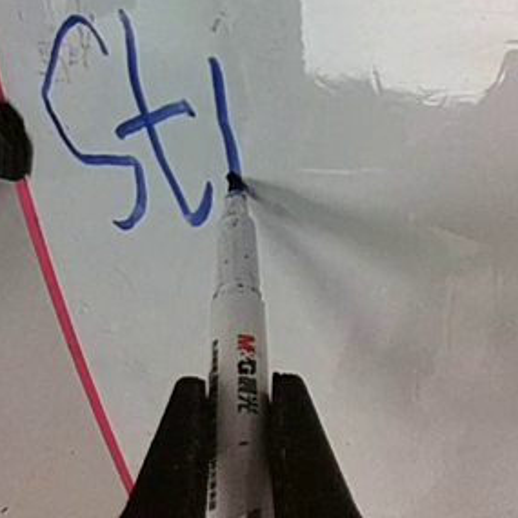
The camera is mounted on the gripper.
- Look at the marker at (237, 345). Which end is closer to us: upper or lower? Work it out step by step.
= Ends: upper (235, 173); lower (240, 517)
Axis, lower to upper (right, down, forward): (-0.04, -0.67, 0.74)
Result: Lower
